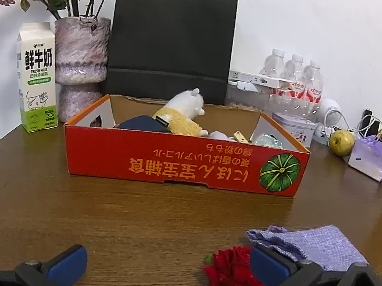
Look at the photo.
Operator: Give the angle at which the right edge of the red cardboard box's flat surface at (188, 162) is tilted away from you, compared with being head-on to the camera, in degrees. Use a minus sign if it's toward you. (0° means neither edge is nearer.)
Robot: 2
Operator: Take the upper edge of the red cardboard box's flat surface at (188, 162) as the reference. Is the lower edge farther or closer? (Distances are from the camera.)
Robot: farther
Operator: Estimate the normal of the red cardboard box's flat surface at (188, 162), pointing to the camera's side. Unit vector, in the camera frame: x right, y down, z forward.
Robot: x=0.04, y=0.39, z=-0.92
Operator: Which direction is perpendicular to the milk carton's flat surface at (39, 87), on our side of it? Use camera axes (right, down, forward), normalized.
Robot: x=0.71, y=0.31, z=-0.63
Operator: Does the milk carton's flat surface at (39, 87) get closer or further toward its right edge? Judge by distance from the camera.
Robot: further
